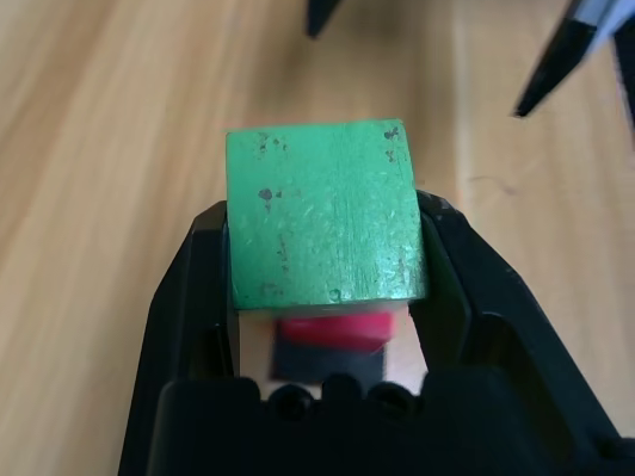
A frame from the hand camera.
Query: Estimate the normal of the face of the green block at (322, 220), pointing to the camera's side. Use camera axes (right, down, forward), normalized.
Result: x=0.05, y=-0.18, z=-0.98
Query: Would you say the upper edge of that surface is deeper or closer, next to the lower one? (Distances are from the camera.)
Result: Deeper
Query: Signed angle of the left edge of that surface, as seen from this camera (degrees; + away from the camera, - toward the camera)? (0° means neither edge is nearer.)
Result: -4
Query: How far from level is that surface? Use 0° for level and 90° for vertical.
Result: 12°
